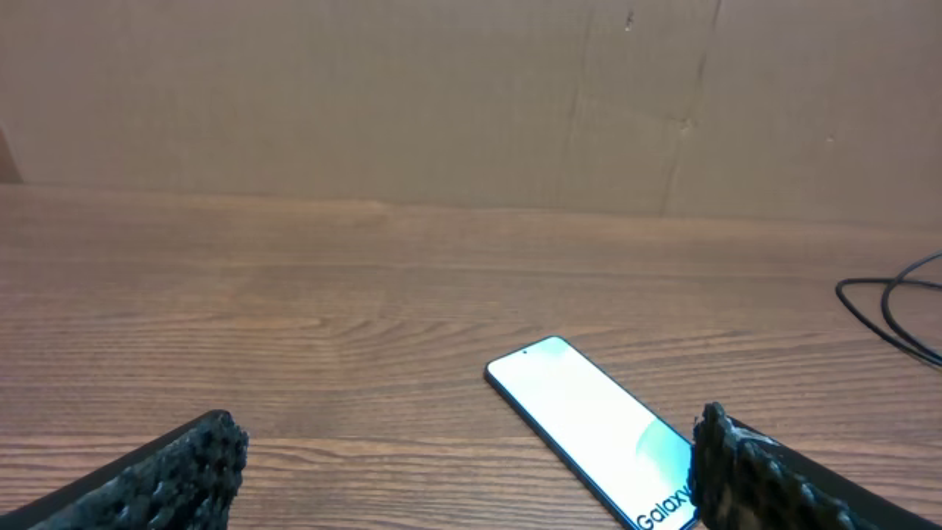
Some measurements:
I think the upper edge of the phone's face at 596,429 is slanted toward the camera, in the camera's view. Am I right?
no

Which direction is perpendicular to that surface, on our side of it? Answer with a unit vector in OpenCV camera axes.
[0.05, -0.85, -0.52]

